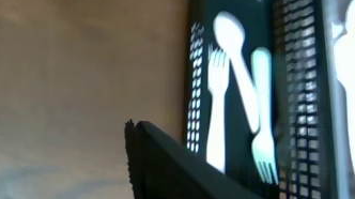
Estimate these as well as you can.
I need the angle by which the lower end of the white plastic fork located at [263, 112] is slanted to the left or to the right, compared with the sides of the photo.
Right by 1°.

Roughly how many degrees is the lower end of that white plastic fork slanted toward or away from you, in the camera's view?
Toward by 6°.

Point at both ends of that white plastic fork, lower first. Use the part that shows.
[265, 183] and [262, 47]

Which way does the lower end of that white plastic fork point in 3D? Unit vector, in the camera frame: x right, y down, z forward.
x=-0.09, y=0.99, z=-0.12

